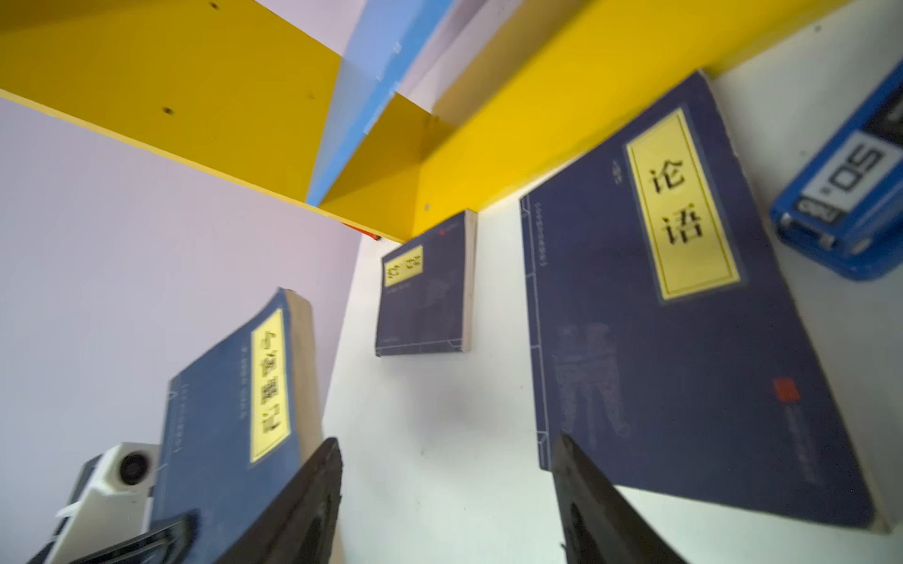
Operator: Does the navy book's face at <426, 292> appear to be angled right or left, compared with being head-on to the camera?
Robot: left
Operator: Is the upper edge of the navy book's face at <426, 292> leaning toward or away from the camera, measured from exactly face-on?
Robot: away from the camera
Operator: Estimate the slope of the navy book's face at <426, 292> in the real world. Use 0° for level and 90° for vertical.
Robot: 2°
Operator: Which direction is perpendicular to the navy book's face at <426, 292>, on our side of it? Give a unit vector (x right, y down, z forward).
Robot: [-0.80, -0.19, -0.57]
